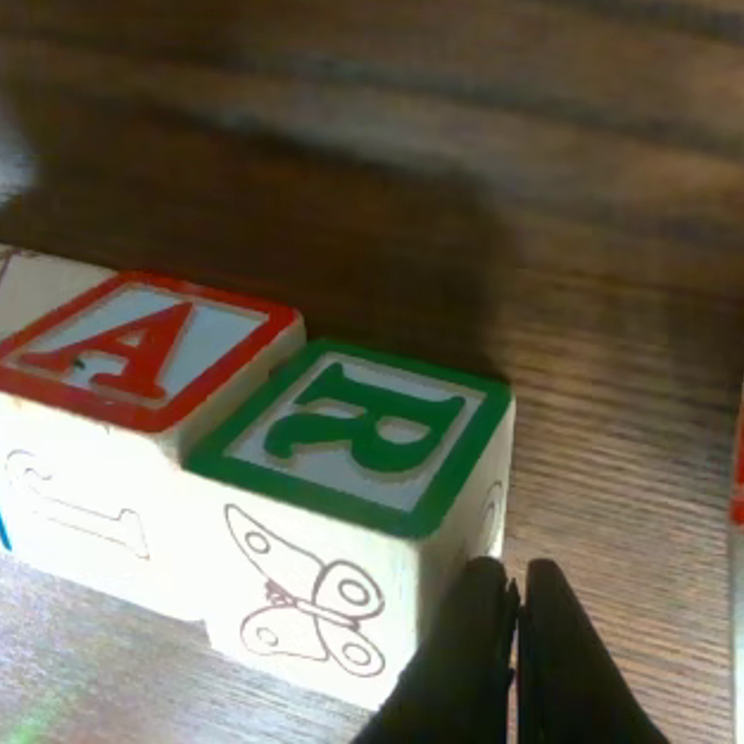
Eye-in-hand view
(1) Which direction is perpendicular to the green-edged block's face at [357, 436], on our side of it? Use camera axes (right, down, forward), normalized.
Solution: [-0.01, -0.80, -0.60]
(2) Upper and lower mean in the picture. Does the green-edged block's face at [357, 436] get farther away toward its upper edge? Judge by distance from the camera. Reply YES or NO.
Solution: YES
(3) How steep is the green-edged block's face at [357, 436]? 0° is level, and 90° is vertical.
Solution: 88°
